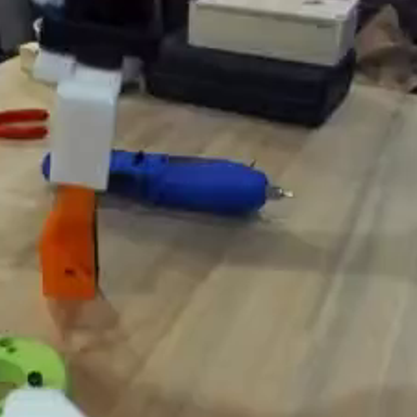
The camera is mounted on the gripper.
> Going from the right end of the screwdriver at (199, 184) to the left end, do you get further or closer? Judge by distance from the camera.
further
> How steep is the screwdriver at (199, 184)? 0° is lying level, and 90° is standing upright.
1 degree
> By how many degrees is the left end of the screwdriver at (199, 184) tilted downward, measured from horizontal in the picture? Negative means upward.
-7
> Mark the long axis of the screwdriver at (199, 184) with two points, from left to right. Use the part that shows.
(110, 173) and (288, 196)
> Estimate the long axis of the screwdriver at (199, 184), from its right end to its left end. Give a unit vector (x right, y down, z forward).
(-0.98, -0.13, 0.16)
